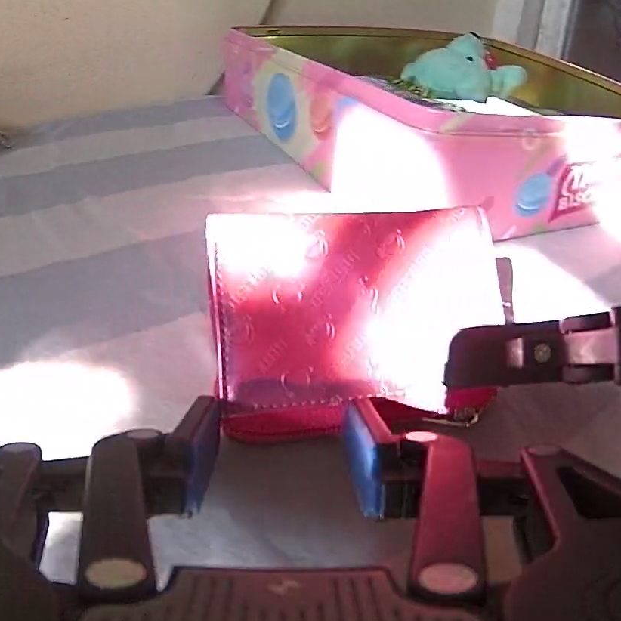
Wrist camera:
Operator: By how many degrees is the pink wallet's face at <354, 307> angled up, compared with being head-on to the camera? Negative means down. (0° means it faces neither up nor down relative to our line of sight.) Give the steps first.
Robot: Normal (right, down, forward): x=0.23, y=-0.27, z=-0.93
Result: 17
